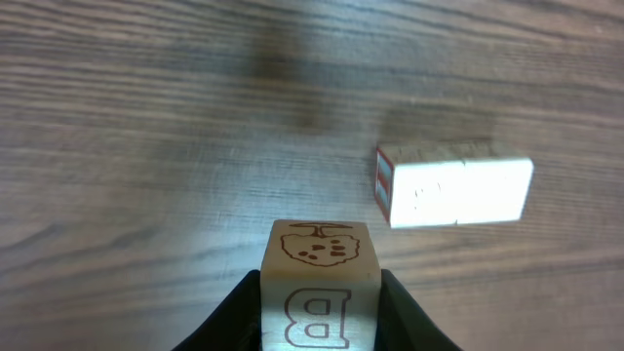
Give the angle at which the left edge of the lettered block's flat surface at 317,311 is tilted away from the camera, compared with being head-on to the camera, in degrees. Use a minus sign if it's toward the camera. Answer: 2
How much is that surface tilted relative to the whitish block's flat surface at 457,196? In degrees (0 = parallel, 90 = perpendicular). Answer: 12°
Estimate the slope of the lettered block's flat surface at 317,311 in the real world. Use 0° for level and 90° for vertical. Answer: 12°
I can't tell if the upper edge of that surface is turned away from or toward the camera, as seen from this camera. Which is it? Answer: toward the camera
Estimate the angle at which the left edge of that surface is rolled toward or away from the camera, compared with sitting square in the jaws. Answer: 2° away from the camera
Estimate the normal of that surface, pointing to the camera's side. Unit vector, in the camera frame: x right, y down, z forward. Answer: (-0.04, 0.22, -0.98)
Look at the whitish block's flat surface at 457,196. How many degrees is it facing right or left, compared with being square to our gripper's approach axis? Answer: 4° right
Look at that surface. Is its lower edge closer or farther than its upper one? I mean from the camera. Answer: farther
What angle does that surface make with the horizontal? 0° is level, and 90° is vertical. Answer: 0°
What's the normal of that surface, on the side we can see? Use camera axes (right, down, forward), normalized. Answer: (0.06, 0.38, -0.92)
